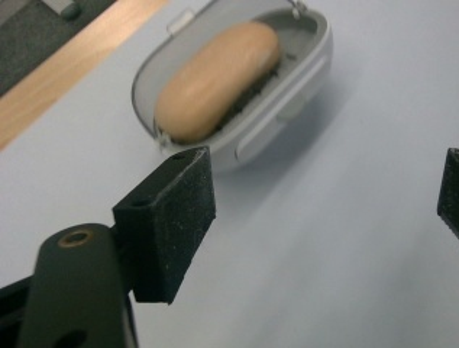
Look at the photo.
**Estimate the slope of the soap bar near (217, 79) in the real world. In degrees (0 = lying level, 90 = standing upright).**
0°

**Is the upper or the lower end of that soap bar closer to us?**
lower

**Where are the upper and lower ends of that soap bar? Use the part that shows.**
(267, 23) and (167, 135)

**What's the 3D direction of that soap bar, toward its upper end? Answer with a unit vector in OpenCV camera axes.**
(0.61, -0.79, 0.07)

